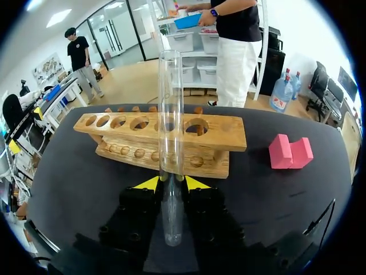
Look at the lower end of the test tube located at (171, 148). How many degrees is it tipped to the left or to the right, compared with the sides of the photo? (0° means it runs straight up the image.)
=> 1° right
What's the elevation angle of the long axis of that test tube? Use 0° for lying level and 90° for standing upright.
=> 33°
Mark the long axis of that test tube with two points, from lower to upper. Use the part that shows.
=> (174, 246) and (170, 50)
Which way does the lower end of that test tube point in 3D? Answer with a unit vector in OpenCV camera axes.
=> [0.02, 1.00, -0.05]
